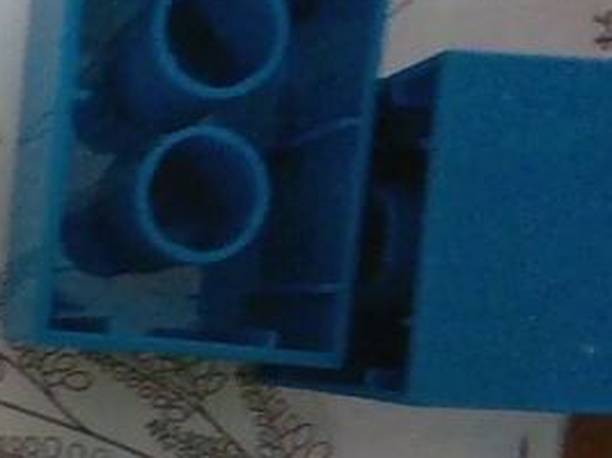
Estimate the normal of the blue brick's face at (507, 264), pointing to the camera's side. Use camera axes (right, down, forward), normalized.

(0.46, -0.11, -0.88)

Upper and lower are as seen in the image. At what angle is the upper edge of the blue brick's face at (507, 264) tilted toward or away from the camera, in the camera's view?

away from the camera by 5°

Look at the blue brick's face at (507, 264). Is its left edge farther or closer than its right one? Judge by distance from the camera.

closer

